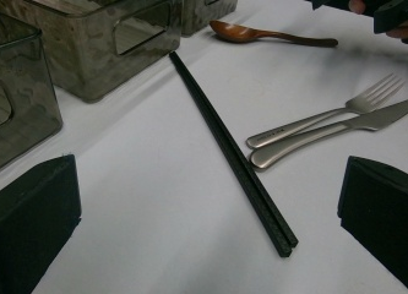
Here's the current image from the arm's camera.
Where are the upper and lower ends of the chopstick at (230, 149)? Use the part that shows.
(173, 51) and (292, 254)

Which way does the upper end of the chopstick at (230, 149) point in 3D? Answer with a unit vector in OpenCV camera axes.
[-0.36, -0.71, 0.60]

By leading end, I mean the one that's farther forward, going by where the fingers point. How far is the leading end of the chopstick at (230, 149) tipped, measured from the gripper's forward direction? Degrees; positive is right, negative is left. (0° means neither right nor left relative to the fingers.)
-21

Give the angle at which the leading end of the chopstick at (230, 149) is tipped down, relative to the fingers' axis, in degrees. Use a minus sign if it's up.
-31

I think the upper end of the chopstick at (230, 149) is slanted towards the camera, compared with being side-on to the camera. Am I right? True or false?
false

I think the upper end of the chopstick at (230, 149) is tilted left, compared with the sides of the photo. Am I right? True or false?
true

